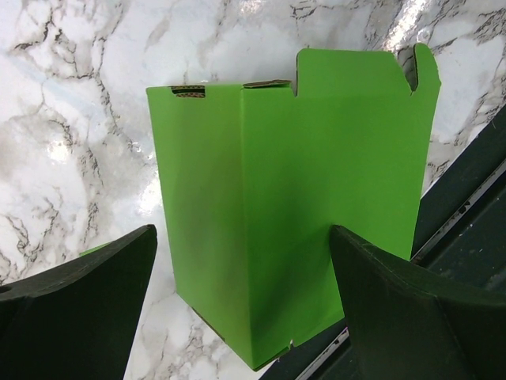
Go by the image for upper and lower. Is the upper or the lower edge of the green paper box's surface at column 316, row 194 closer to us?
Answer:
upper
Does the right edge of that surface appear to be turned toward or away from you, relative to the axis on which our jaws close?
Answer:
away
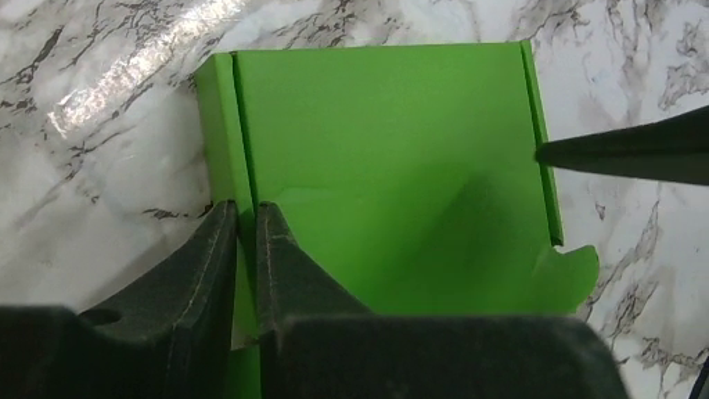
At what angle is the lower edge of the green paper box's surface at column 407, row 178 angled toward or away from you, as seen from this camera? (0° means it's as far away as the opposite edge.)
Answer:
5° toward
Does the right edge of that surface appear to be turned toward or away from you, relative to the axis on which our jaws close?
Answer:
away
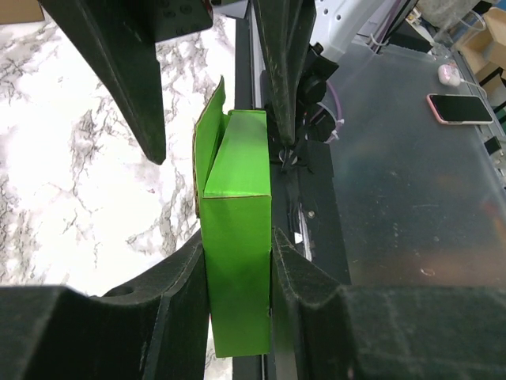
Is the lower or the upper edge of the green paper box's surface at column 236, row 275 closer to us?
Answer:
upper
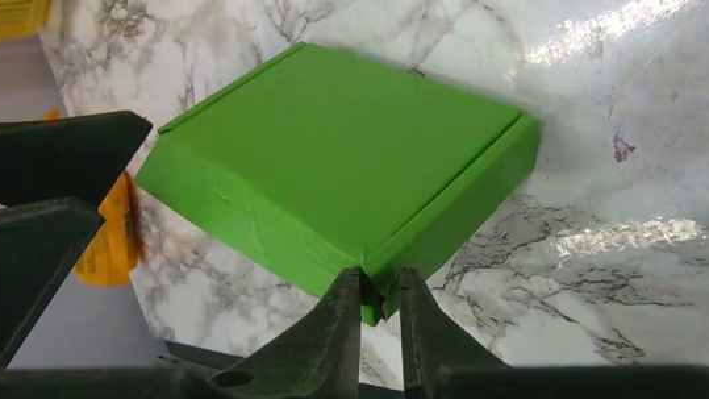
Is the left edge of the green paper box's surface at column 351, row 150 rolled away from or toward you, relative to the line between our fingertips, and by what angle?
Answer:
8° away
